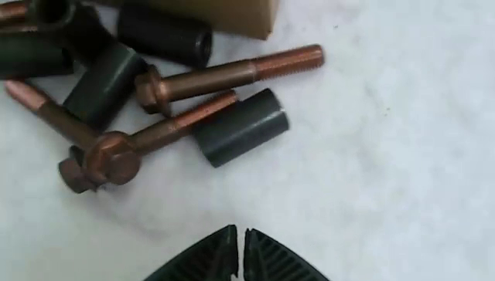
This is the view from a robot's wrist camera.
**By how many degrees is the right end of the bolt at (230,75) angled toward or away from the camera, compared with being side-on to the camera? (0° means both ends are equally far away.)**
5 degrees away

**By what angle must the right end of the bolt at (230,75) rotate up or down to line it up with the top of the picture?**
turn it 14 degrees down

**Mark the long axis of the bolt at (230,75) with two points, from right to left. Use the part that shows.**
(323,52) and (137,98)

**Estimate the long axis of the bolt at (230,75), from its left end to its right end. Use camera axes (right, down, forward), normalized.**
[0.96, -0.25, 0.08]

